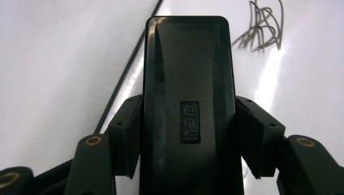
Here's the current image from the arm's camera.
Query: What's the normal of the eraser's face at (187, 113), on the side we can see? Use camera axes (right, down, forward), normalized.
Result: x=0.00, y=-0.26, z=-0.97
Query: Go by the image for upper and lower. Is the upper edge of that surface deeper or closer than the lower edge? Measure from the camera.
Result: deeper
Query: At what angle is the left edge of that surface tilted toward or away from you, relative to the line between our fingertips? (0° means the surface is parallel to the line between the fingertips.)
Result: 0 degrees
